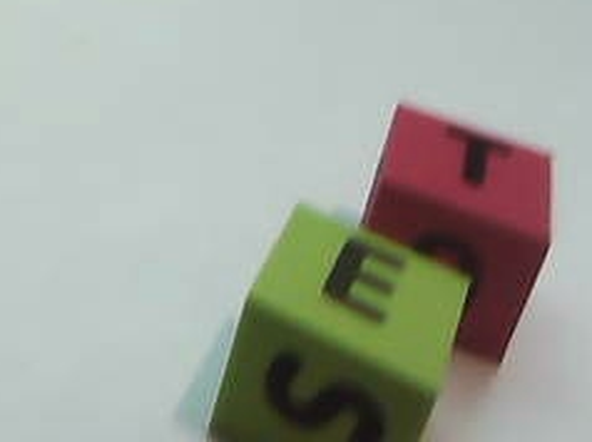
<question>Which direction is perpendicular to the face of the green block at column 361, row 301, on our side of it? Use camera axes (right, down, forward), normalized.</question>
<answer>x=0.25, y=-0.76, z=-0.60</answer>
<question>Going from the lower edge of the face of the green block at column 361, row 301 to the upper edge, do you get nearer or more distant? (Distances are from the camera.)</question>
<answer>More distant.</answer>
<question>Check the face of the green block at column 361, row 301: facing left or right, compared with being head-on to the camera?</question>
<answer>Right.</answer>
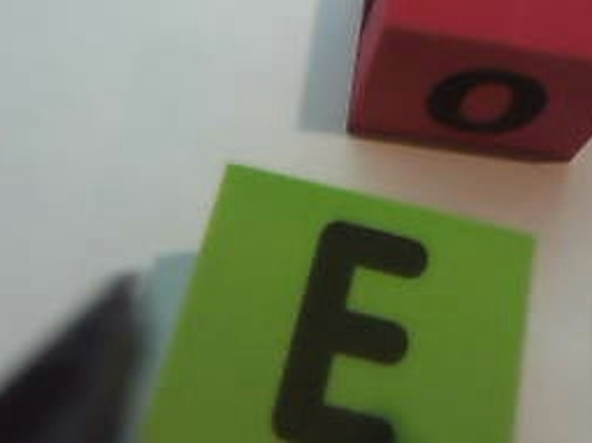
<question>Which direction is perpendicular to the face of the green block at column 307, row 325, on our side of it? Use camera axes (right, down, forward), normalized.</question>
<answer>x=0.09, y=-0.30, z=-0.95</answer>
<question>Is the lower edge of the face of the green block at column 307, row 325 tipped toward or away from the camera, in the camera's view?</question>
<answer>Toward.</answer>
